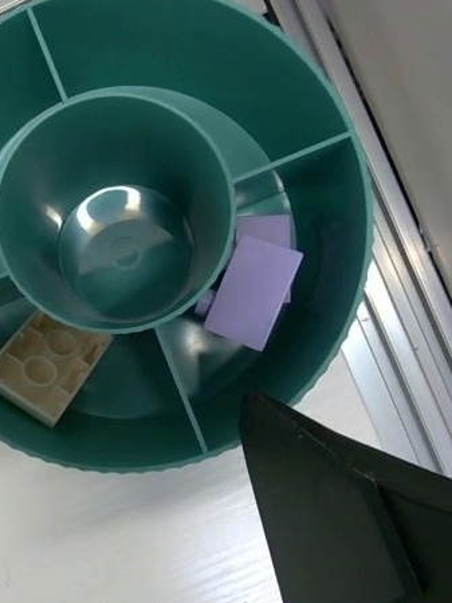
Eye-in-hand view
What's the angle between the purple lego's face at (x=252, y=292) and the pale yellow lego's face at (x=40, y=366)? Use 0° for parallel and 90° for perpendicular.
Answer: 43°
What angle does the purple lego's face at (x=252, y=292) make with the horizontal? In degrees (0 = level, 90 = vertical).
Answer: 3°
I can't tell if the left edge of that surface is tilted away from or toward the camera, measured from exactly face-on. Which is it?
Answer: toward
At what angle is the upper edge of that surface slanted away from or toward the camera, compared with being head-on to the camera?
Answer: 5° away
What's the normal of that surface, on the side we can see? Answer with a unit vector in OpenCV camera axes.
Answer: x=0.10, y=-0.07, z=-0.99
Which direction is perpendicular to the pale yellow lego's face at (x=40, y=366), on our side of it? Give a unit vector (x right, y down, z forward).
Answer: x=0.47, y=-0.59, z=-0.65
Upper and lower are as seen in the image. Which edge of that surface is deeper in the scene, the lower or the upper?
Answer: upper
